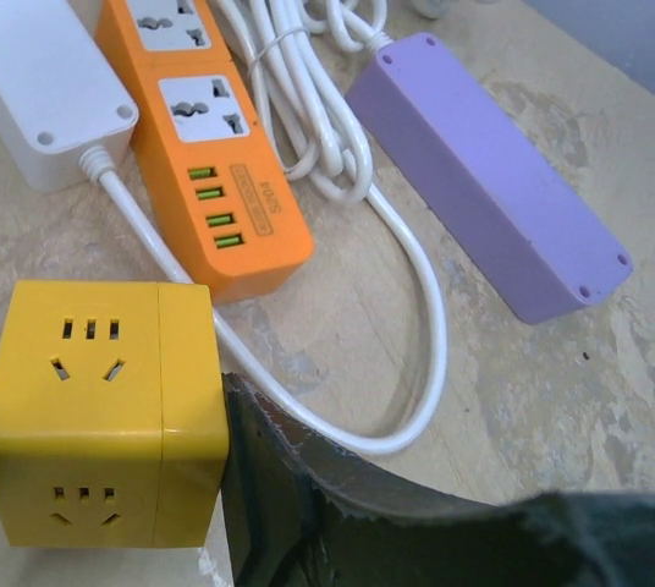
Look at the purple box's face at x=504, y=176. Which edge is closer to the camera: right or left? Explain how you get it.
Normal (right, down, forward): (0.48, -0.36, -0.80)
Result: left
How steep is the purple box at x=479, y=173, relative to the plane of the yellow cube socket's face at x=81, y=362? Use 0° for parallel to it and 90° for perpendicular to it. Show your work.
Ends: upper x=378, y=53; lower x=589, y=306
Axis, lower to upper (right, down, forward): (-0.56, -0.83, 0.04)
Other normal: (0.28, -0.74, -0.62)
Result: 25 degrees
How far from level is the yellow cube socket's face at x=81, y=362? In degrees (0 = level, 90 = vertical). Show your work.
Normal (right, down, forward): (0.28, -0.74, -0.62)
Up: (0.50, -0.37, -0.78)
Result: 27 degrees
